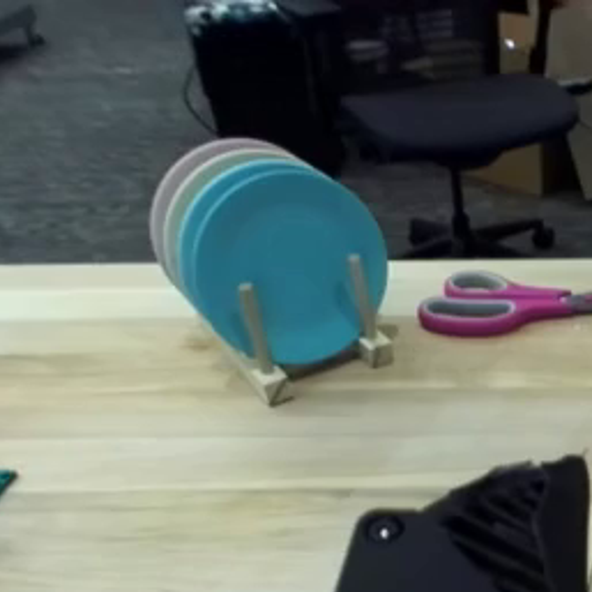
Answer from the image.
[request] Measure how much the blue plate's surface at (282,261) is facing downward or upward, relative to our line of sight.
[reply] 10 degrees down.
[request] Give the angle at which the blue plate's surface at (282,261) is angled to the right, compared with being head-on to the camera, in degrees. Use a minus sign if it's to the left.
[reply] 20
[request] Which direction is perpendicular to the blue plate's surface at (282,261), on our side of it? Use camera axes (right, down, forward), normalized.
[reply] x=0.36, y=0.20, z=-0.91
